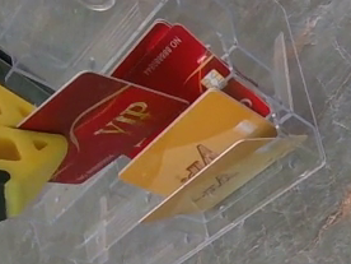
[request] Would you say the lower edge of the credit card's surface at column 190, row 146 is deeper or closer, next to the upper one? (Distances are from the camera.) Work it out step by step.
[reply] Normal (right, down, forward): [-0.01, 0.72, -0.69]
Result: Deeper.
